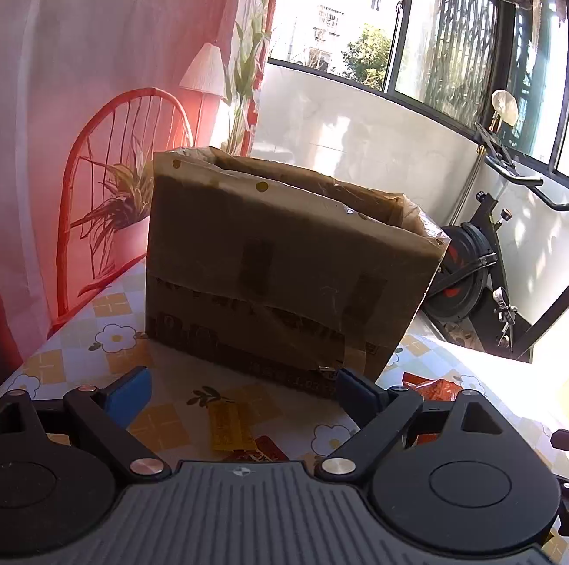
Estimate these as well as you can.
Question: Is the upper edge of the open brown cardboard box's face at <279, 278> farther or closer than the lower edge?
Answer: closer

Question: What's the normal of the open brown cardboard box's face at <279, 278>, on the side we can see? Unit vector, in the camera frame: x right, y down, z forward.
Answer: x=-0.16, y=0.47, z=-0.87

